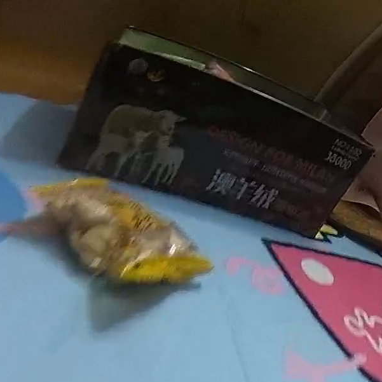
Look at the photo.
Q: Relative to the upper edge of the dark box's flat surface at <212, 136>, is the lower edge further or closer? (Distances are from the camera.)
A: further
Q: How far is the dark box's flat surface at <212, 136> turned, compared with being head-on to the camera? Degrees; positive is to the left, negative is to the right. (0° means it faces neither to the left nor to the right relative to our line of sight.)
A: -9
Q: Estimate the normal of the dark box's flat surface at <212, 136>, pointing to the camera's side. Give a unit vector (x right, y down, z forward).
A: (0.12, 0.42, -0.90)
